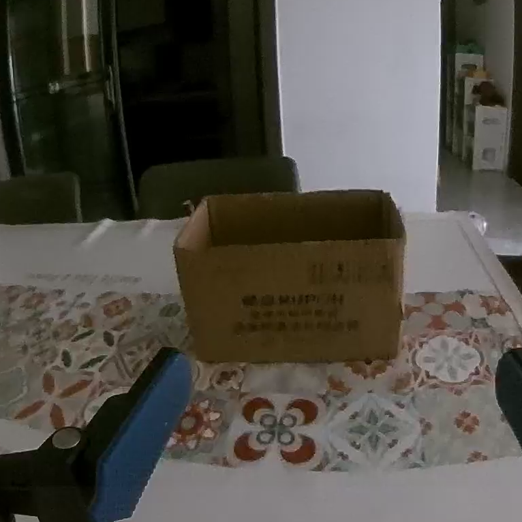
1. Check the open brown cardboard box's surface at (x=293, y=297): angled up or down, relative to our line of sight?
down
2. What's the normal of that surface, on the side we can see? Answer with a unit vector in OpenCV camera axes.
x=-0.14, y=0.50, z=-0.86
